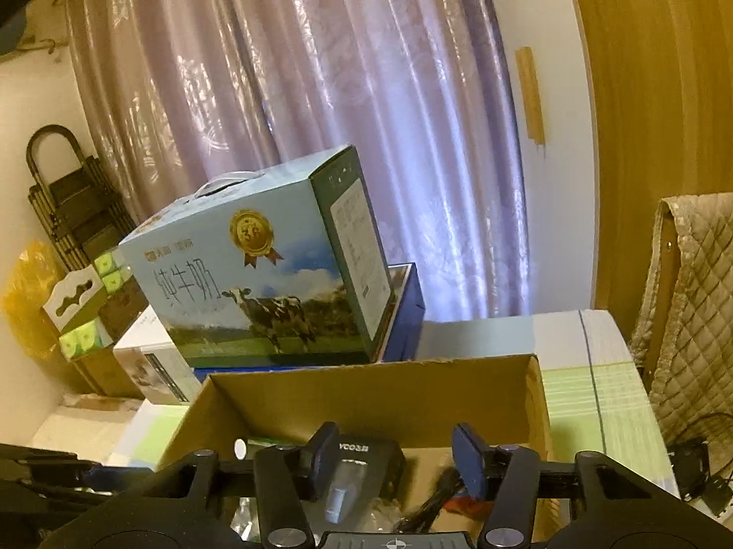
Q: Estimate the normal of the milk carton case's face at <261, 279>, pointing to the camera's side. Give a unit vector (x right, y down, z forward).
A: (-0.24, 0.50, -0.83)
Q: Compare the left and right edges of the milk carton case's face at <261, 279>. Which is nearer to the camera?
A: Right.
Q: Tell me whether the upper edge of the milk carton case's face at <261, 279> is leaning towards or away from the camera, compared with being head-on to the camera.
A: Towards.
